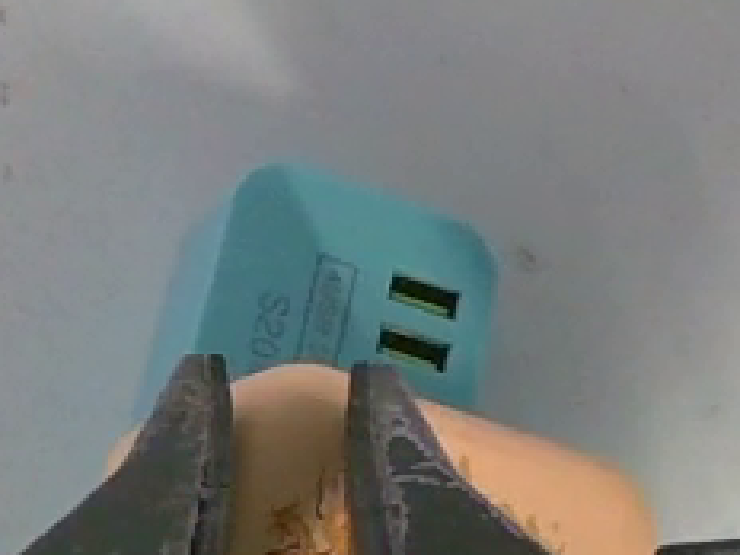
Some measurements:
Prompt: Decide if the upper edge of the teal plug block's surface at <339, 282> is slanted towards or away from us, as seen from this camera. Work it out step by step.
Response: Normal (right, down, forward): [0.40, -0.18, -0.90]
Result: Away from us.

